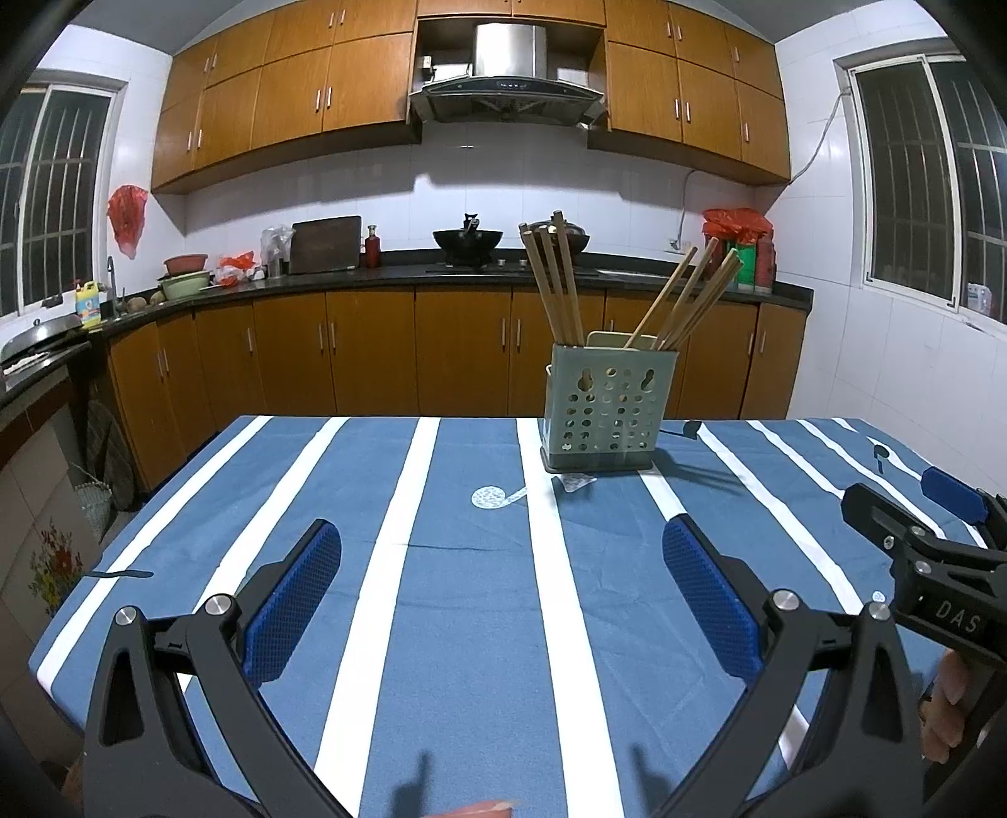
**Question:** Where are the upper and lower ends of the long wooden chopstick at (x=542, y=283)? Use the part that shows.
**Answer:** (x=523, y=222) and (x=561, y=344)

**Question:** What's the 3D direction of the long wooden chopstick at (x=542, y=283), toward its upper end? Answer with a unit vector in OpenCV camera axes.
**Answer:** [-0.31, -0.64, -0.70]

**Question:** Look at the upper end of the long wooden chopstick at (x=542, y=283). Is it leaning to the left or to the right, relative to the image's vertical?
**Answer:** To the left.

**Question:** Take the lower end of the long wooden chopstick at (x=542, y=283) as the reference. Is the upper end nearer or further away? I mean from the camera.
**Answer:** Nearer.

